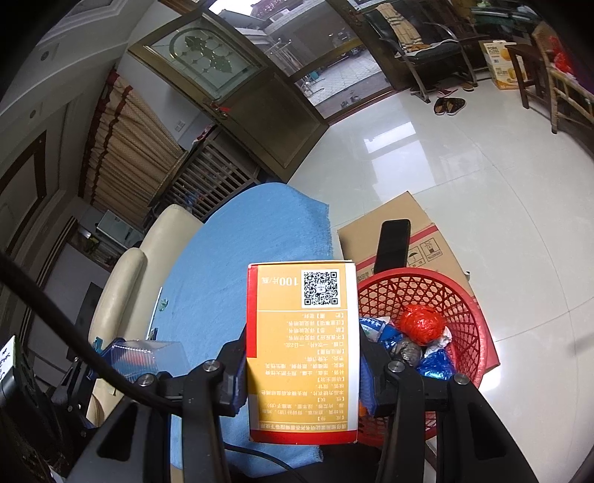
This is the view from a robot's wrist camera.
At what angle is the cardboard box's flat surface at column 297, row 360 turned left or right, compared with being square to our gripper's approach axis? Left by 4°.
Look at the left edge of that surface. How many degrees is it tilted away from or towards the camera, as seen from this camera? Away by 4°.
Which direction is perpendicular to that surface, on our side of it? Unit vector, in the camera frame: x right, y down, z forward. [-0.07, -0.32, -0.94]
